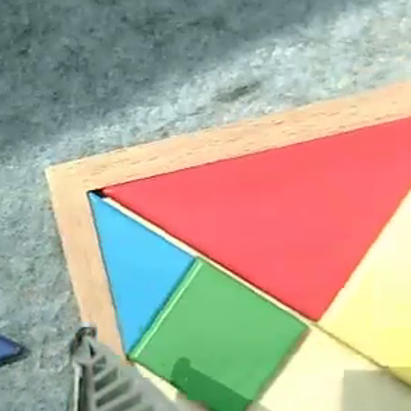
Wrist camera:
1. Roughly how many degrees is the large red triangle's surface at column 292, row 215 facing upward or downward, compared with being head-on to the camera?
1 deg upward
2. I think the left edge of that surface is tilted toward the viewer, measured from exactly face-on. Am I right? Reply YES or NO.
YES
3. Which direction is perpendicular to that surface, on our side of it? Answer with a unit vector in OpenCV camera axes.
[0.26, -0.03, -0.97]
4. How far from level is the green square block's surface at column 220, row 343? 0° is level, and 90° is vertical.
1 deg
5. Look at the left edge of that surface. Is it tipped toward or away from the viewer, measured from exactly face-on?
toward the viewer
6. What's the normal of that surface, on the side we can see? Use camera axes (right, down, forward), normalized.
[0.25, -0.01, -0.97]
